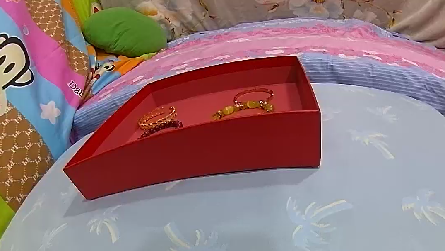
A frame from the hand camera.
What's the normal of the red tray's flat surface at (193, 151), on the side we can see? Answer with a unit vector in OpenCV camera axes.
x=-0.14, y=0.47, z=-0.87
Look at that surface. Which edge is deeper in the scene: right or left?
left
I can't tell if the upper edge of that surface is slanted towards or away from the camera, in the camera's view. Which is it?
towards
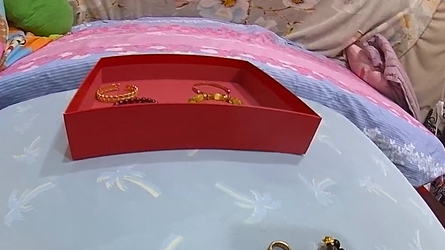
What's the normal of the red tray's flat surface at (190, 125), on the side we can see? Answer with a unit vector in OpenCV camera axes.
x=0.24, y=0.48, z=-0.84
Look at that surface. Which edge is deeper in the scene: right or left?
right
